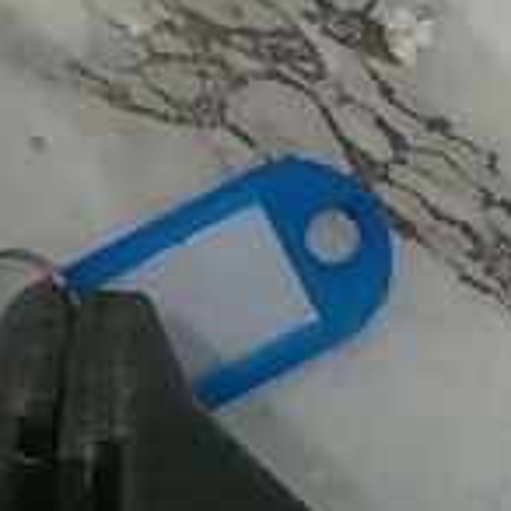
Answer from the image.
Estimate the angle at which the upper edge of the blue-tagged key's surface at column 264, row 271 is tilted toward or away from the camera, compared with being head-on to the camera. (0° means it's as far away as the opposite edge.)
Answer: 4 degrees toward
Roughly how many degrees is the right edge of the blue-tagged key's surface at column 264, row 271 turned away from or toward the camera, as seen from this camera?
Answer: 0 degrees
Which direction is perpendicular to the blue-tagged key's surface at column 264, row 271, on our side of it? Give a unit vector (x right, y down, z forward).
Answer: [0.00, 0.05, -1.00]
